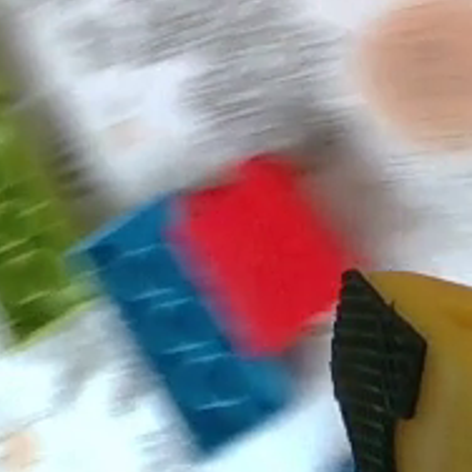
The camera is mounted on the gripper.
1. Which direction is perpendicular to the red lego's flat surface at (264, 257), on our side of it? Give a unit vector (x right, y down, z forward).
[-0.26, 0.08, -0.96]
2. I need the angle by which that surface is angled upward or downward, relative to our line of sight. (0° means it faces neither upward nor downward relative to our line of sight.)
down by 6°
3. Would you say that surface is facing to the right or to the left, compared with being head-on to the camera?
left
